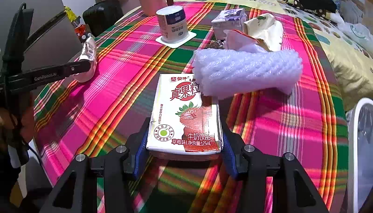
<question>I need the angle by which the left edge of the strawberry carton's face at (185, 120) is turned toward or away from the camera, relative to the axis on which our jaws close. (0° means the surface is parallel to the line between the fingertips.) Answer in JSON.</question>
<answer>{"direction": "away", "degrees": 5}</answer>
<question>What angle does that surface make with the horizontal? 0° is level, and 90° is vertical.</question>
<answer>3 deg</answer>
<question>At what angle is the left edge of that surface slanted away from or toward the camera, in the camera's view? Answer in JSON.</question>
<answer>{"direction": "away", "degrees": 4}</answer>
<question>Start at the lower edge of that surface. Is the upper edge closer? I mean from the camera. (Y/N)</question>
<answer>N</answer>
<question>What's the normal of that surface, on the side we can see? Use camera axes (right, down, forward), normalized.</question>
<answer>(-0.06, -0.53, -0.84)</answer>
